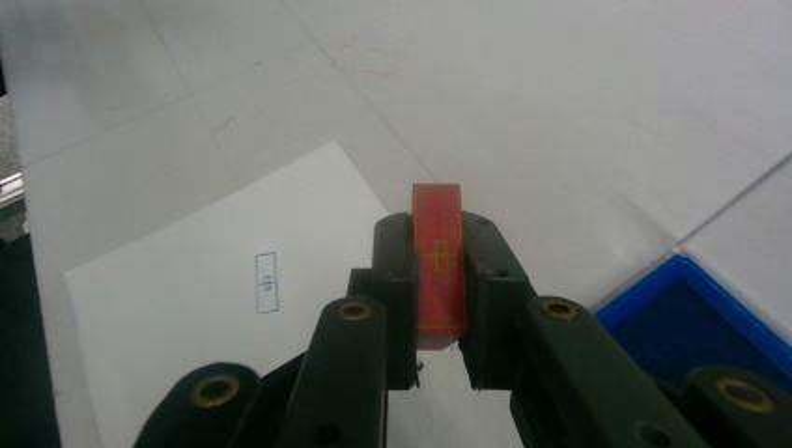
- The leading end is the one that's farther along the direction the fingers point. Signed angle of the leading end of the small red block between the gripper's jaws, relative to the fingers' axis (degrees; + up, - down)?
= 48
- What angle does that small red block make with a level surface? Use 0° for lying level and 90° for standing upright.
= 7°
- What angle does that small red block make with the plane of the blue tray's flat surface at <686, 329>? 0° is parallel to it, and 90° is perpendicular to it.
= 5°
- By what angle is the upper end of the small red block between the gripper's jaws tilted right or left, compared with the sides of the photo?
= Left by 2°
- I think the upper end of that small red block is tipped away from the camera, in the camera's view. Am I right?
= Yes
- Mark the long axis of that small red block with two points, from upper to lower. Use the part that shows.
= <437, 183> and <442, 348>
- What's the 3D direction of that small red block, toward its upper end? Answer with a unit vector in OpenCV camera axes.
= (0.02, -0.91, 0.40)
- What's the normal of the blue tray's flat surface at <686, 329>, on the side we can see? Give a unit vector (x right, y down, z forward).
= (-0.07, -0.48, -0.87)
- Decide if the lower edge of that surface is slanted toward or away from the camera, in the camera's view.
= Toward
